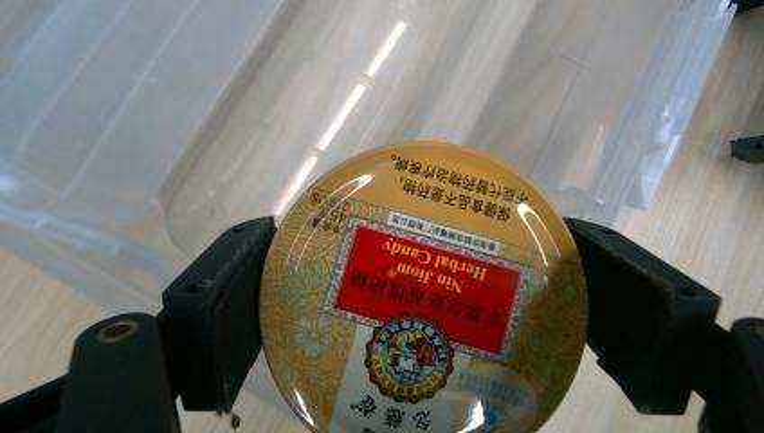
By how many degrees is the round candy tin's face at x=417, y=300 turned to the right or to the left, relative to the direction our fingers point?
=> 0 degrees.
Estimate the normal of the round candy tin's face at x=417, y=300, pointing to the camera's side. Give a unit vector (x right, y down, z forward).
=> x=0.00, y=-0.07, z=-1.00
